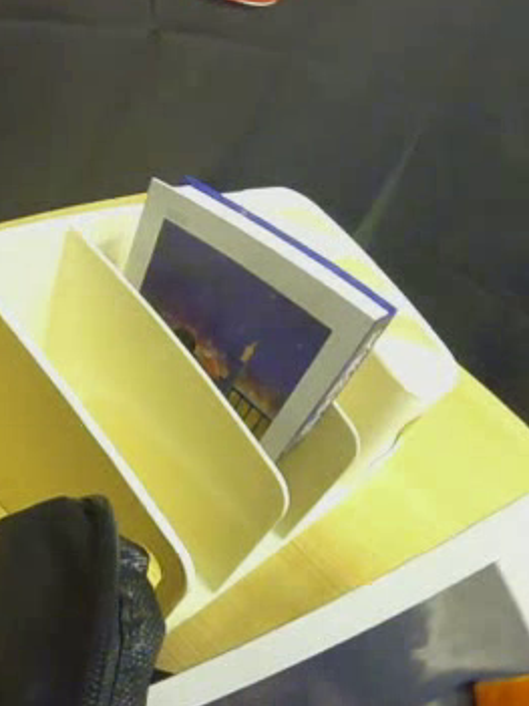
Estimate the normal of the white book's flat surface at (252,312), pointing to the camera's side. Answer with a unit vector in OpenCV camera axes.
[-0.54, 0.25, -0.81]

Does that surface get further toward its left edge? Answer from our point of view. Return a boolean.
true

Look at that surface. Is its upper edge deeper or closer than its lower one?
closer

